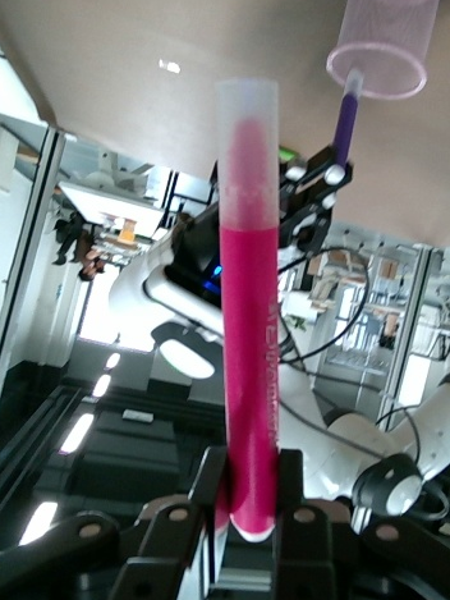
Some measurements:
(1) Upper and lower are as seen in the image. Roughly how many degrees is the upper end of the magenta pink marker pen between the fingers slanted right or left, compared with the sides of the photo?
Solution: 1° left.
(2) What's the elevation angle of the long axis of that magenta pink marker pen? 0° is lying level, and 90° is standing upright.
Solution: 68°.
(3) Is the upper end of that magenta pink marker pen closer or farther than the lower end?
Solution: Closer.
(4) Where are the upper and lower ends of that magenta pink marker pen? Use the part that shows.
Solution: <246, 79> and <253, 540>
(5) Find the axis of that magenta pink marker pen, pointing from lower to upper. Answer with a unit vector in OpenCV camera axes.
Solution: [-0.03, -0.96, -0.27]
